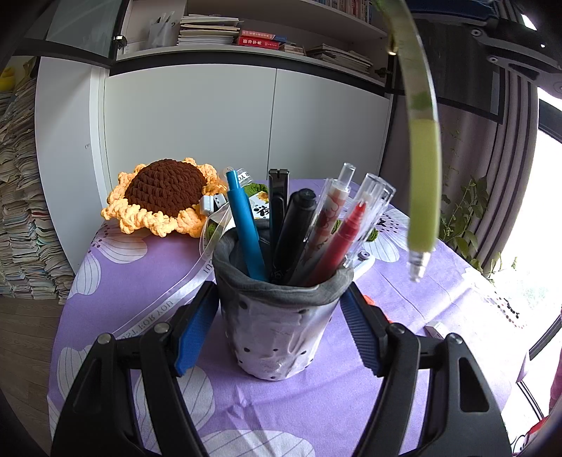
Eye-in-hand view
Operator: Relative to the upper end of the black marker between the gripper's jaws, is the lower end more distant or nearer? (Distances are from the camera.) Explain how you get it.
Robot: Ends: lower <276, 284>; upper <308, 188>
Axis, upper to lower (right, down, forward): x=-0.24, y=0.83, z=0.51
Result: more distant
